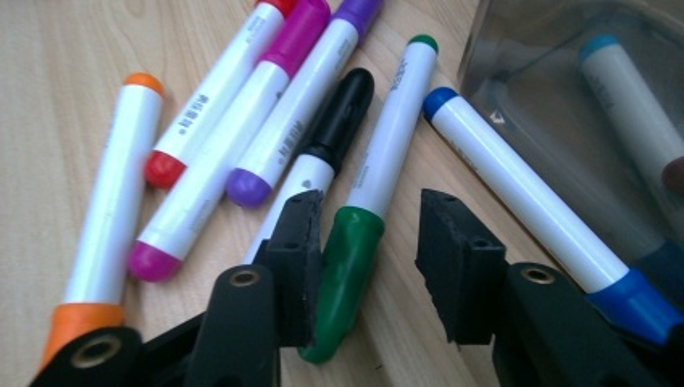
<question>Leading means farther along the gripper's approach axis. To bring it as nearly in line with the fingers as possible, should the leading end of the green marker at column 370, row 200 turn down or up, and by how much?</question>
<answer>Turn it down by 47°</answer>
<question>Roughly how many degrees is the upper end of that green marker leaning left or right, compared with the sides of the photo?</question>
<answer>Right by 18°</answer>
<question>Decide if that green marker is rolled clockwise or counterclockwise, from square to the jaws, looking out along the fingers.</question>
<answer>Clockwise</answer>
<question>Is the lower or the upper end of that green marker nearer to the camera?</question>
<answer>The lower end</answer>
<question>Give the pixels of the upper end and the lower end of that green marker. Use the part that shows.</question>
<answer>column 423, row 35 and column 316, row 363</answer>
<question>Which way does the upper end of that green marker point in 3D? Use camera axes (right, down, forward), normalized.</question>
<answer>[0.31, -0.86, 0.41]</answer>
